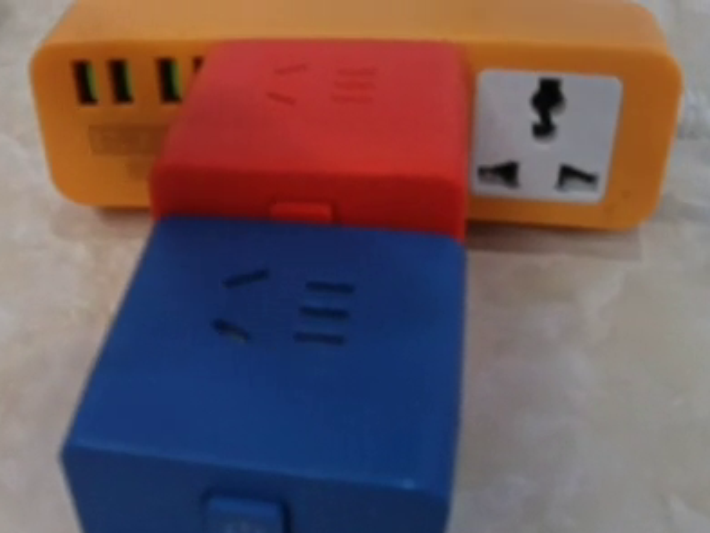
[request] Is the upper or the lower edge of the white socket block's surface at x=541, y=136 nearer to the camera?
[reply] Upper.
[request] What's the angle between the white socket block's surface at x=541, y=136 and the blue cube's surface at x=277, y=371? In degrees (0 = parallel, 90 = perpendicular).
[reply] 87°.
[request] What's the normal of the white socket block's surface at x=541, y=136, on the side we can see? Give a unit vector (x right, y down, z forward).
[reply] [-0.08, 0.59, -0.80]
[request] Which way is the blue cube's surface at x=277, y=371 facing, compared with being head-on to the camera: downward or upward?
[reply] Up.
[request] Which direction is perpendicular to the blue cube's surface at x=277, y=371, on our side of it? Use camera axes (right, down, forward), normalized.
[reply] [0.04, -0.77, -0.63]
